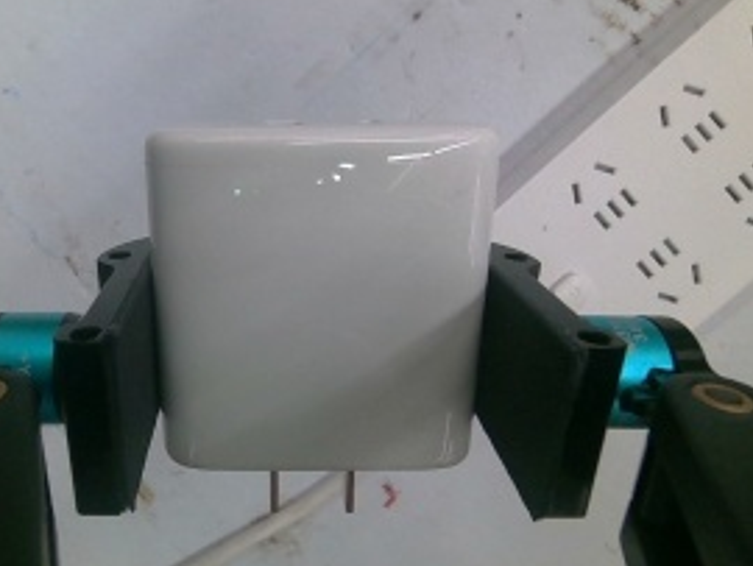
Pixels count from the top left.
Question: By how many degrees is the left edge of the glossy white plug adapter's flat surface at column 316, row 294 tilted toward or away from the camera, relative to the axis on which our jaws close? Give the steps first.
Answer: Normal (right, down, forward): [0.17, 0.27, -0.95]
Line between the fingertips: [0.98, 0.00, 0.19]
Result: 1° away

